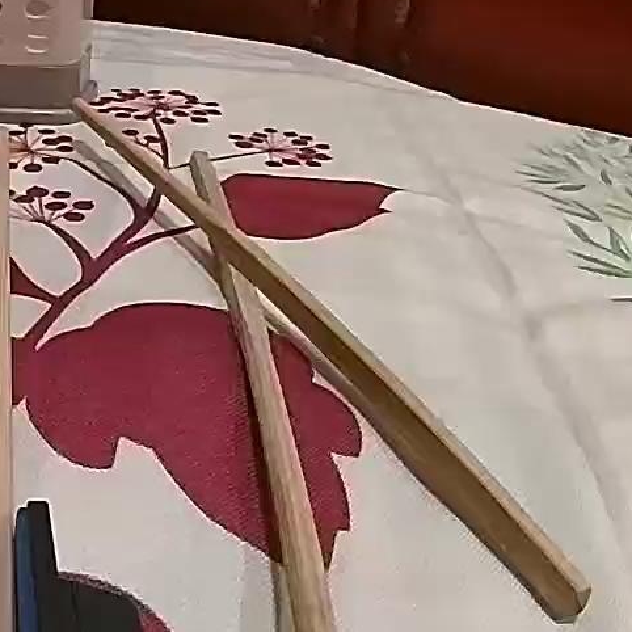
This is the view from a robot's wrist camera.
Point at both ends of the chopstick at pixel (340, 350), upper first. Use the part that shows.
(77, 104) and (576, 614)
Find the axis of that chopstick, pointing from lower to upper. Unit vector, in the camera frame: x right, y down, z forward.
x=-0.55, y=-0.52, z=0.66
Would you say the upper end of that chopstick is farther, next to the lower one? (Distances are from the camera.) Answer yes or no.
yes
